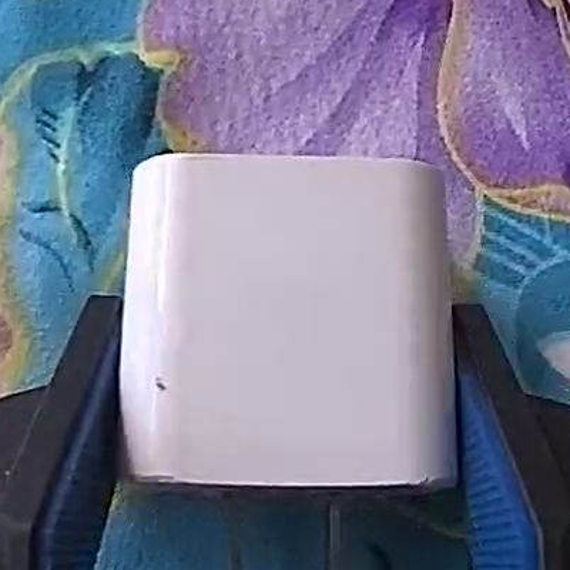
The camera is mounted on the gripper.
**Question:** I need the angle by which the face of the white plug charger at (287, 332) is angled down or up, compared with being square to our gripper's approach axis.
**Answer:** 45° up

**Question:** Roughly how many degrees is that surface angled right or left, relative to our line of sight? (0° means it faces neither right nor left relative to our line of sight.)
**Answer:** 1° right

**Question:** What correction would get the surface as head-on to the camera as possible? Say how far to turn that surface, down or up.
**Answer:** turn it 14° down

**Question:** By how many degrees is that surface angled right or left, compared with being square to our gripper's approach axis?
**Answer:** 0°

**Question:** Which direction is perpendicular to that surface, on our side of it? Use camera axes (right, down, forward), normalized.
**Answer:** [0.02, -0.29, -0.96]

